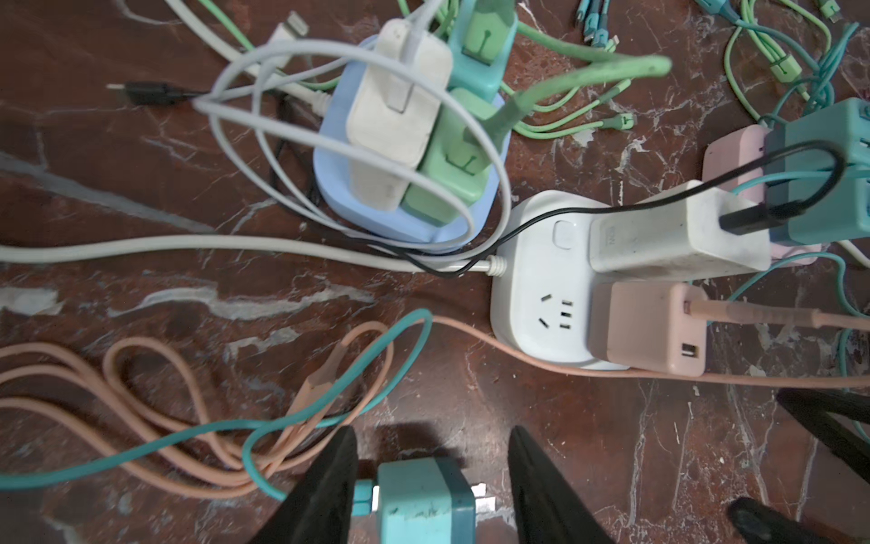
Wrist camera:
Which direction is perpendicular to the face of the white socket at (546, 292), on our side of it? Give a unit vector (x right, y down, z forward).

x=0.22, y=-0.09, z=-0.97

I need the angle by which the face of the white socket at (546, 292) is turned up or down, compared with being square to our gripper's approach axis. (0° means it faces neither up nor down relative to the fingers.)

32 deg up.

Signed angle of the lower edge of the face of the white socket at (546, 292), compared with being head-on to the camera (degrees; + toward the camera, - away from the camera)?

2

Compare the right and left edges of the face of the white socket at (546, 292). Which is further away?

Right.

